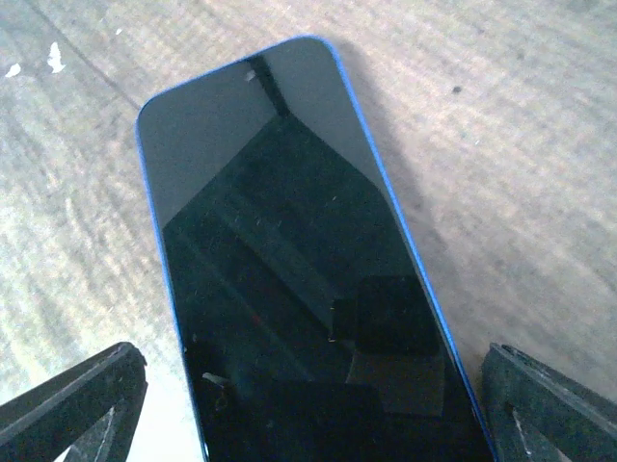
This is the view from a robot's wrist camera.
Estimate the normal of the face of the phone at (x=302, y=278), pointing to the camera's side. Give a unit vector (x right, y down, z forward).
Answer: x=-0.17, y=-0.26, z=-0.95
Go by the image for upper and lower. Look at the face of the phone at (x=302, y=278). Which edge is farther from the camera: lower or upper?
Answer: the upper edge
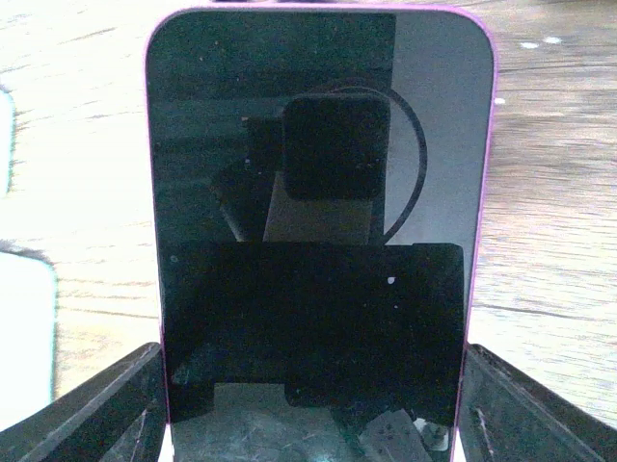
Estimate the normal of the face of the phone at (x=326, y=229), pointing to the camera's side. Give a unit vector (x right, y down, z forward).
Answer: x=-0.03, y=0.17, z=-0.98
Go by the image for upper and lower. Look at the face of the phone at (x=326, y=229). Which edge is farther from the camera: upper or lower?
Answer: the lower edge
